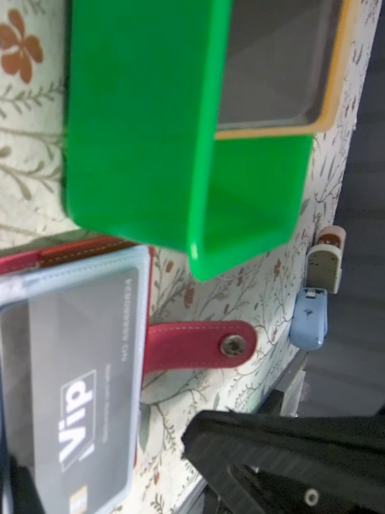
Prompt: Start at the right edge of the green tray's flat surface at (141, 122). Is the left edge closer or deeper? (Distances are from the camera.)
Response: deeper

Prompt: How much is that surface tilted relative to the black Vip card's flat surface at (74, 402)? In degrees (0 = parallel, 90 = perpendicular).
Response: 83 degrees

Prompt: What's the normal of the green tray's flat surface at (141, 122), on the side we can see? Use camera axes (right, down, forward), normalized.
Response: x=-0.56, y=0.10, z=-0.82

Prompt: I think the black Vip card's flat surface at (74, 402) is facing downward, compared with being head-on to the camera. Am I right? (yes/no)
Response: yes

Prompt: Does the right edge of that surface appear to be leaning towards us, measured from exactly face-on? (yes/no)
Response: no

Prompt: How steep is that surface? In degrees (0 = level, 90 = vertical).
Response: 5 degrees

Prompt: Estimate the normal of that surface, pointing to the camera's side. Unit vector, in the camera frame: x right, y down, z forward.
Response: x=0.89, y=0.16, z=-0.43

